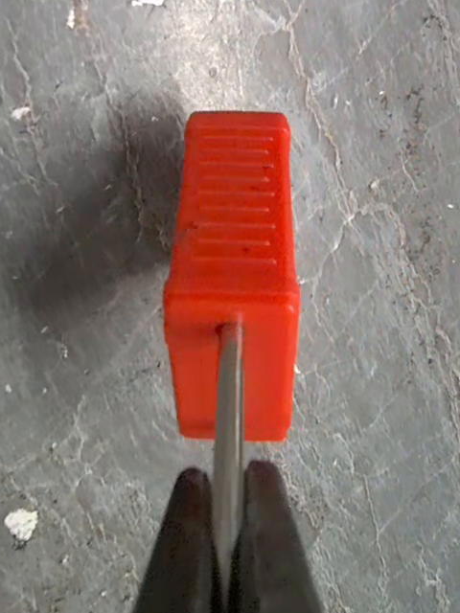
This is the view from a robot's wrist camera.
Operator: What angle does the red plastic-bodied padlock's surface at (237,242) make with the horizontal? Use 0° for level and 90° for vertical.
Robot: 65 degrees.
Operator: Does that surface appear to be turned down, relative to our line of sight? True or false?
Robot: False.
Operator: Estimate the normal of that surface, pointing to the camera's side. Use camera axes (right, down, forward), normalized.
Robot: [0.01, -0.63, -0.77]
